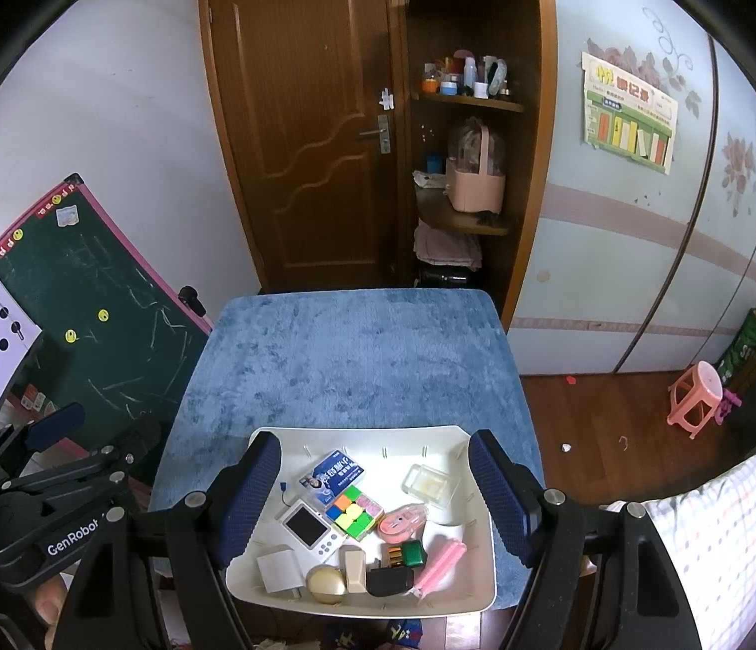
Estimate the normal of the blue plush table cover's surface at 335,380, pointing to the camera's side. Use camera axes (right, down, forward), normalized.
[-0.06, -0.72, -0.69]

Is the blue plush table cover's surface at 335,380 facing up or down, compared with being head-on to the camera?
up

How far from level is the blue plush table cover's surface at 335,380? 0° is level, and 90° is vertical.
0°

